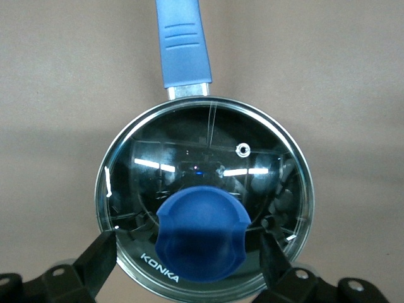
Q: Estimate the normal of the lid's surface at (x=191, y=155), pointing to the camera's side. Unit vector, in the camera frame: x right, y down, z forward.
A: (-0.06, 0.12, -0.99)
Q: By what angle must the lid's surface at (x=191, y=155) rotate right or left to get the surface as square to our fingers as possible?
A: turn it right by 3 deg
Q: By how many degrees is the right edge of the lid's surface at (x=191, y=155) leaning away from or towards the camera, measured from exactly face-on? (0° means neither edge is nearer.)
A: towards by 6 deg
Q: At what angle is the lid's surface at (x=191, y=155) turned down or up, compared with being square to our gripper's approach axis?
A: down by 2 deg
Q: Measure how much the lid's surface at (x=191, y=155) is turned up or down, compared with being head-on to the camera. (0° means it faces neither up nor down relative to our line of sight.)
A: down by 8 deg
